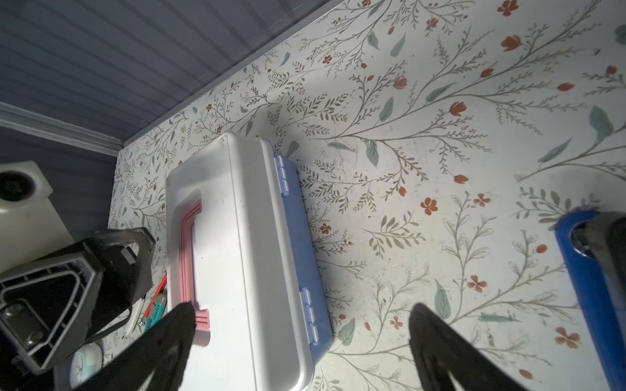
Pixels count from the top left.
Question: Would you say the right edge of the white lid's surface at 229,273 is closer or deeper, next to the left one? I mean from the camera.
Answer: Closer.

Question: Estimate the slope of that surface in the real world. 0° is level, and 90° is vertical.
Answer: 1°.

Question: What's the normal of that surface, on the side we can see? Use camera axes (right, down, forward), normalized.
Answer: [-0.49, -0.13, -0.86]

